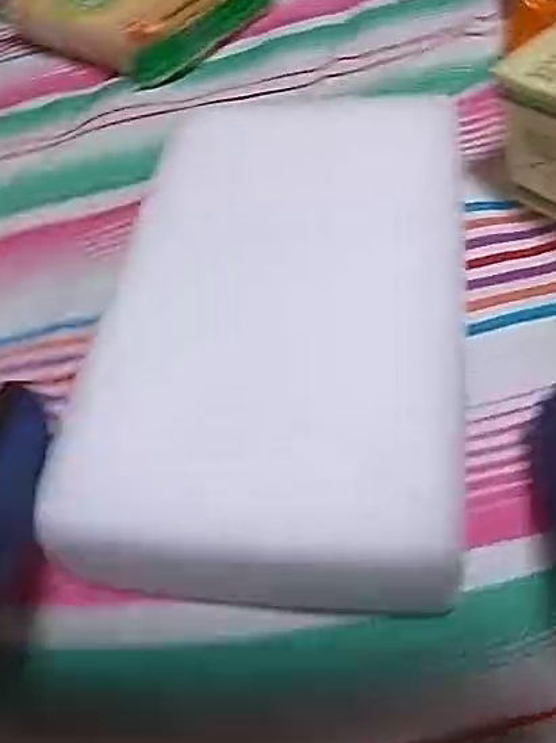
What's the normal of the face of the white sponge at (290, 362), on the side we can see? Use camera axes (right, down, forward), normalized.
(-0.20, -0.57, -0.80)
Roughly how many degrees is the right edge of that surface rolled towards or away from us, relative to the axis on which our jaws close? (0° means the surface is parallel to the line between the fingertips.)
Towards by 11 degrees
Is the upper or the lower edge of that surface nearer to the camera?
Lower
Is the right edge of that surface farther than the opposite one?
Nope
